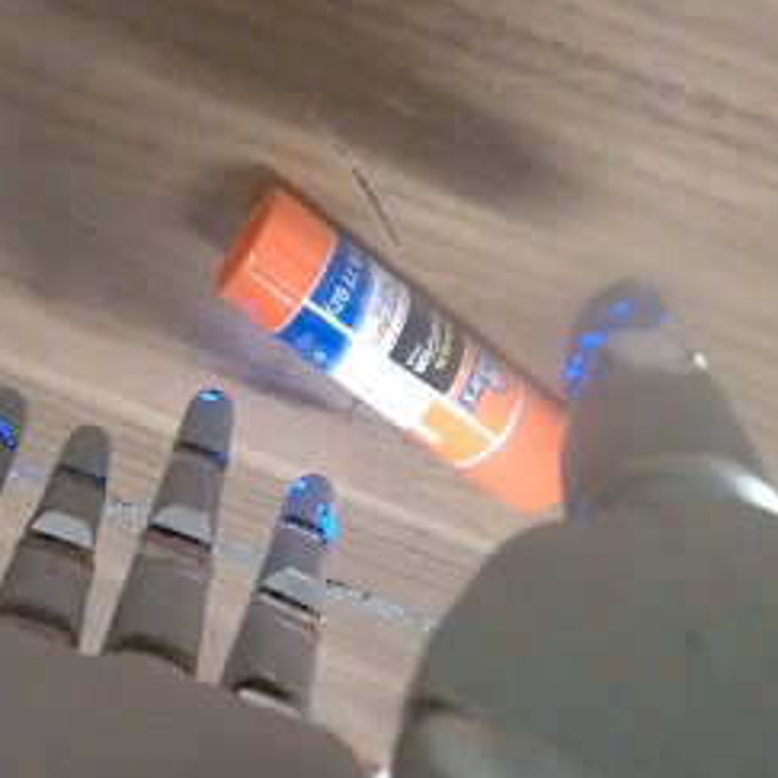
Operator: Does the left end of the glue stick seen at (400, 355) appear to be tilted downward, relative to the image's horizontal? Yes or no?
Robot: no
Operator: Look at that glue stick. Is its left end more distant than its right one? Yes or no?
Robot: no
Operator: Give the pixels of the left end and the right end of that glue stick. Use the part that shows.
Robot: (241, 231) and (569, 488)
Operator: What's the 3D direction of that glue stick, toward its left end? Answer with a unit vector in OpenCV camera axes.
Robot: (-0.74, -0.53, -0.41)
